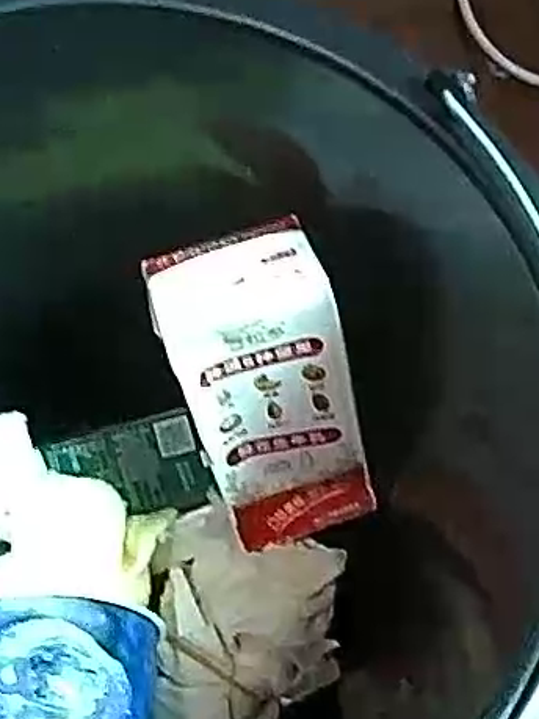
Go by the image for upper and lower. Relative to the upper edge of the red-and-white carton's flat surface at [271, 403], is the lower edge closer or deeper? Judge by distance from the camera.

deeper

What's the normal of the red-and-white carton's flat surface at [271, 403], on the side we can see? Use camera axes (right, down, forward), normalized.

[0.15, 0.69, -0.71]

